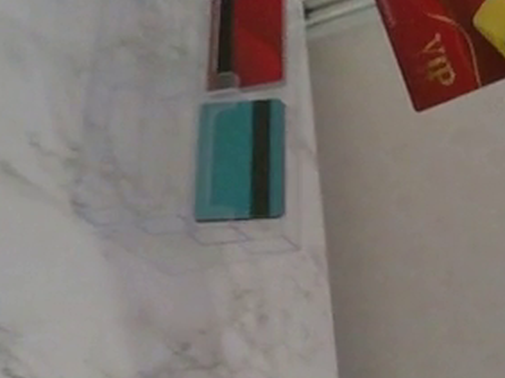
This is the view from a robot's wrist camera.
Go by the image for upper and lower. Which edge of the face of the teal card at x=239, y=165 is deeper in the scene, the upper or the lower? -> Upper
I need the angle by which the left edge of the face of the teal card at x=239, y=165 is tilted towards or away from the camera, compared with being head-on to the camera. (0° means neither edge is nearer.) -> 15° away
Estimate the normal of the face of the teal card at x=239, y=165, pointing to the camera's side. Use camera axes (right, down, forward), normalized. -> (-0.21, -0.46, -0.86)
